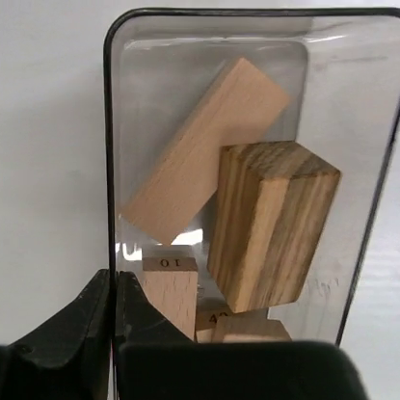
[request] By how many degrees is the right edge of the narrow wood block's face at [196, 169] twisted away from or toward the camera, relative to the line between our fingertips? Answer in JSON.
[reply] {"direction": "toward", "degrees": 9}
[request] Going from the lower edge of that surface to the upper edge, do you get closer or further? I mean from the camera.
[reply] closer
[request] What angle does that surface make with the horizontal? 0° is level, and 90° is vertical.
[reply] 6 degrees
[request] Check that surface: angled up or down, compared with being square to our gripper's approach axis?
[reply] up
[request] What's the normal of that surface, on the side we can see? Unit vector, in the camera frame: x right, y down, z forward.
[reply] [0.02, 0.25, -0.97]
